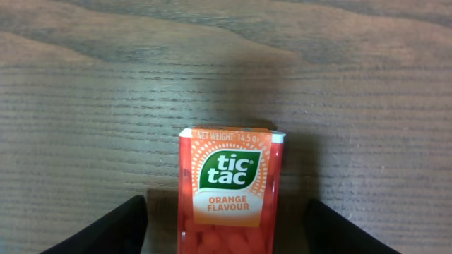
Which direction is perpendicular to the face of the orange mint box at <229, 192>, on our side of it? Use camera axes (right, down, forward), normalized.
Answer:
[-0.02, 0.06, -1.00]
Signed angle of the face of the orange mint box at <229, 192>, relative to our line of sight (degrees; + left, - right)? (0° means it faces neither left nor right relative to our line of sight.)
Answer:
0
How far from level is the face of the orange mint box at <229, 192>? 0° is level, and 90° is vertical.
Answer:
0 deg
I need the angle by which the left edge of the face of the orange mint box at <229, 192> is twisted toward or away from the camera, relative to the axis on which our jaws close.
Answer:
toward the camera by 2 deg
